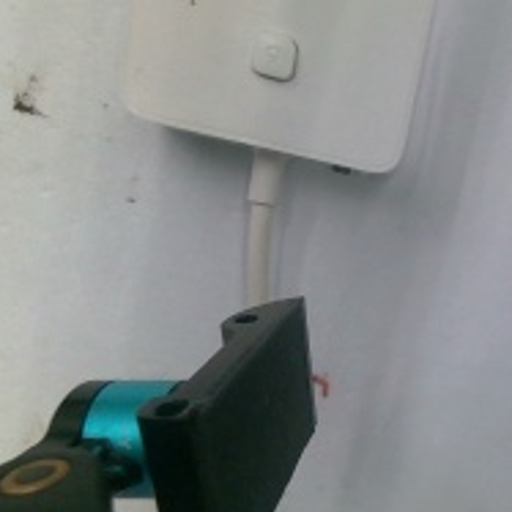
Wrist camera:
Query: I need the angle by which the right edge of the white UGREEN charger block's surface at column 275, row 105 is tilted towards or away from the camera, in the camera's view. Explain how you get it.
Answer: Normal (right, down, forward): [-0.20, 0.10, -0.97]
Result: 10° towards
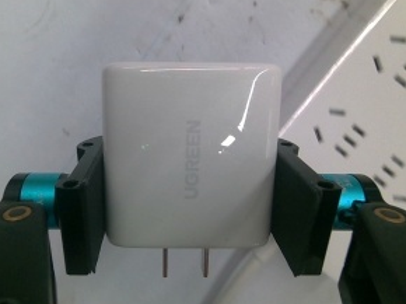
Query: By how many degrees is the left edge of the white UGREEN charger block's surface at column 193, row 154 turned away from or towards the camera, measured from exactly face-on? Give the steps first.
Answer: Normal (right, down, forward): [0.13, 0.15, -0.98]
Result: 6° towards
